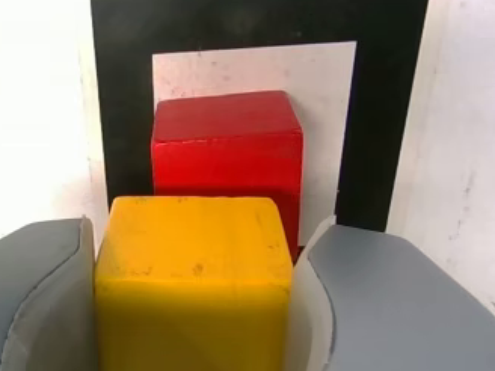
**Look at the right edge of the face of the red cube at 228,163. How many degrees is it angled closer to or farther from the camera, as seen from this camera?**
5° farther from the camera

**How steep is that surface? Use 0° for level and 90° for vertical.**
4°

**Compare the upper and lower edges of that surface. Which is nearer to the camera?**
the upper edge

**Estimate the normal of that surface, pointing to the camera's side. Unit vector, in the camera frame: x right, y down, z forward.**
(0.11, 0.34, -0.93)

